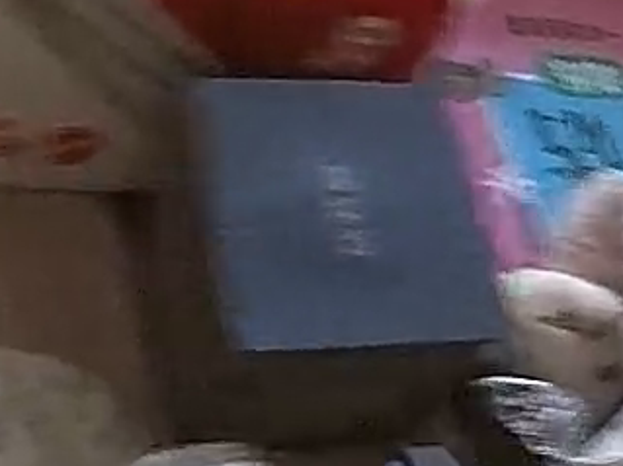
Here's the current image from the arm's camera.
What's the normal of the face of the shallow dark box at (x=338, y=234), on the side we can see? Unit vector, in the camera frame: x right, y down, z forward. (0.35, -0.49, -0.80)
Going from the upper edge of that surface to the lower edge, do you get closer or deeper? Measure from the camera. closer
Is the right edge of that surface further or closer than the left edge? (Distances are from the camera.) further
